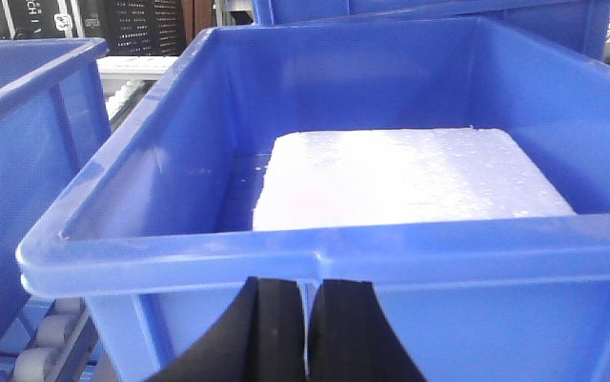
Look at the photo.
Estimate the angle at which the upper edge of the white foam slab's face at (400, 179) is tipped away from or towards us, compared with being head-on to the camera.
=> 64° away
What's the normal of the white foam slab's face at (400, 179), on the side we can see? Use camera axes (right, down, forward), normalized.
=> [-0.04, -0.89, -0.45]
